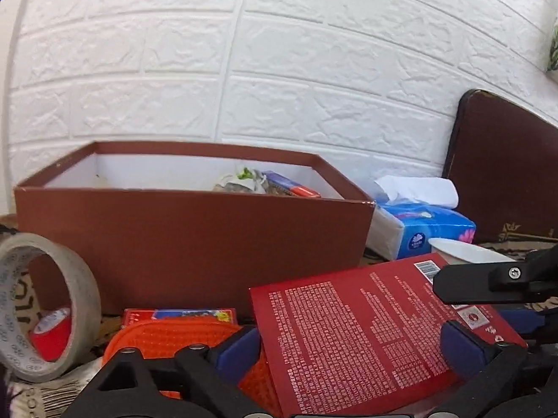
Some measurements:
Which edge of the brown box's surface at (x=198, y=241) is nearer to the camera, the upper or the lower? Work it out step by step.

Normal (right, down, forward): [0.16, 0.38, -0.91]
Result: upper

